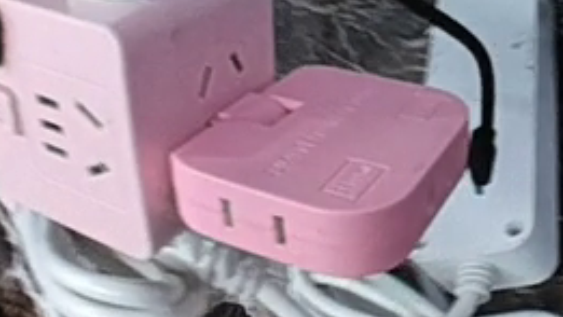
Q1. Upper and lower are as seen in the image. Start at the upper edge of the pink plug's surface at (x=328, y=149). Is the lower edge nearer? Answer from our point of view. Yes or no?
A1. yes

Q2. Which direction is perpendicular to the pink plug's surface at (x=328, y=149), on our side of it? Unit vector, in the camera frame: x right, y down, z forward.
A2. (-0.03, -0.83, -0.55)

